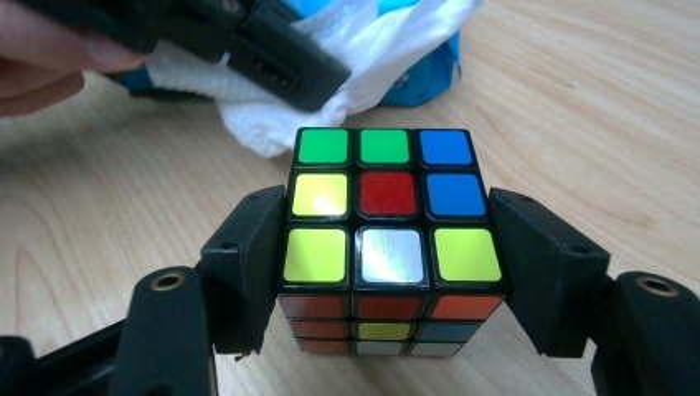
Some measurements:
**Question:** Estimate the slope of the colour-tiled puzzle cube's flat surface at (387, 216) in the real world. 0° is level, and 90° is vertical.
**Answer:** 2°

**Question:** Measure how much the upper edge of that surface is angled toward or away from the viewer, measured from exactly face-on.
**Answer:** 32° away from the viewer

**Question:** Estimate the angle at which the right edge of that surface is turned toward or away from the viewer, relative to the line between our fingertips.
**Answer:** 0°

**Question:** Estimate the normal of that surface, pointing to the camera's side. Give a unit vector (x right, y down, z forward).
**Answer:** x=0.00, y=-0.57, z=-0.82

